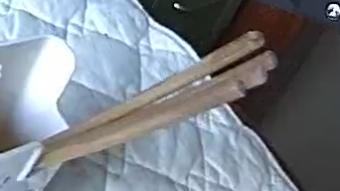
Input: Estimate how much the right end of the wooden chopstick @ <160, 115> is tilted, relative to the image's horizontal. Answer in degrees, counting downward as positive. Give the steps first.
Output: Ends: right <278, 61>; left <39, 160>
Result: -22
